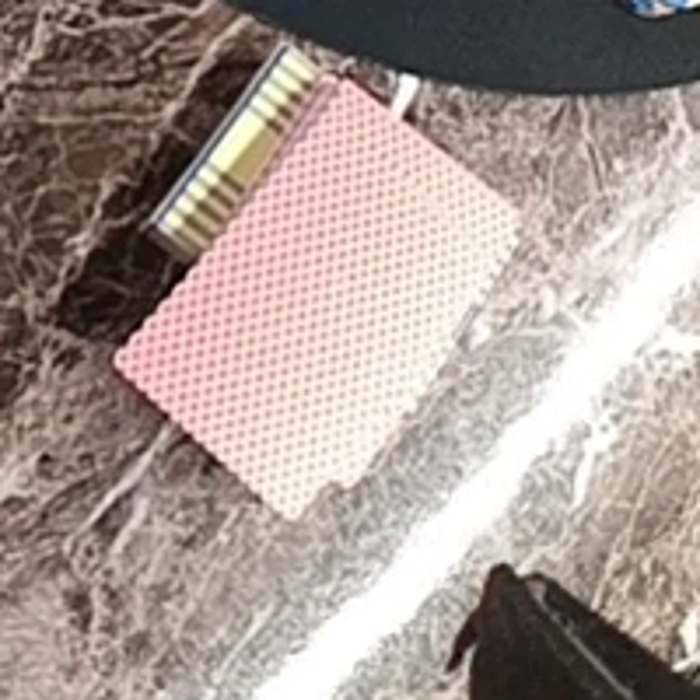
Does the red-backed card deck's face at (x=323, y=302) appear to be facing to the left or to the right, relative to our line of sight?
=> right
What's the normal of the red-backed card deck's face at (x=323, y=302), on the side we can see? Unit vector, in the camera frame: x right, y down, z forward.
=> x=0.34, y=-0.05, z=-0.94
